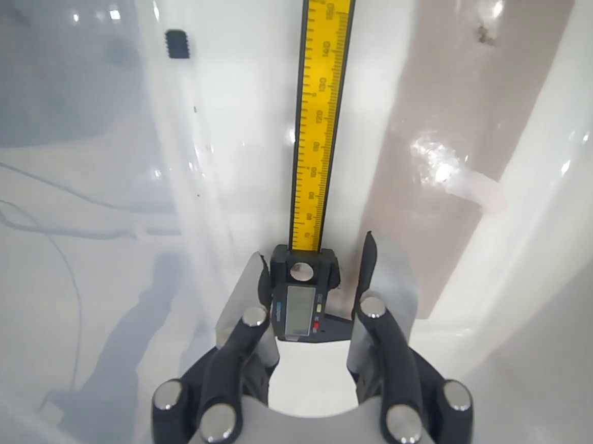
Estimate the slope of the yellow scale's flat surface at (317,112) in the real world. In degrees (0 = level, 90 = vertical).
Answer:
2°
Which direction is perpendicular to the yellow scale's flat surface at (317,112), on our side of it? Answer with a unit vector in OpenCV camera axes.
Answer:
(-0.06, 0.48, -0.88)
